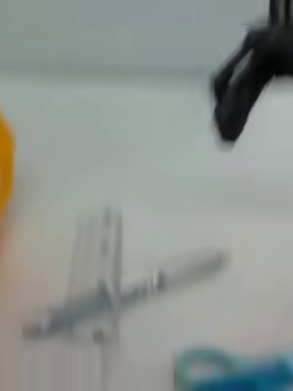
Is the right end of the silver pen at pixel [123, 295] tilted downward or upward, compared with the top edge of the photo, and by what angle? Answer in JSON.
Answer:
{"direction": "up", "degrees": 21}
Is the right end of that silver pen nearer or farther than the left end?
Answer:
Farther
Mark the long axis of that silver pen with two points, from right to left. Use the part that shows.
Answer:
[227, 256] and [23, 334]
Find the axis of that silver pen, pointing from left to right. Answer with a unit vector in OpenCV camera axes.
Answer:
[0.75, -0.25, 0.62]
